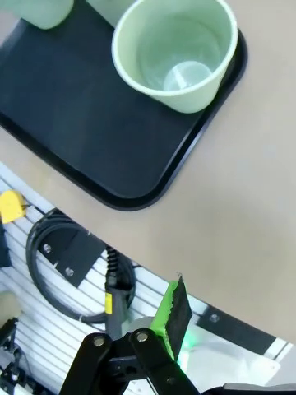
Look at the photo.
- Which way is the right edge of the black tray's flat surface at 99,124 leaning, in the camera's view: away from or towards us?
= Towards.
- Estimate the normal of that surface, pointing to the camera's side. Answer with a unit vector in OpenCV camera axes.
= (-0.22, 0.14, -0.96)
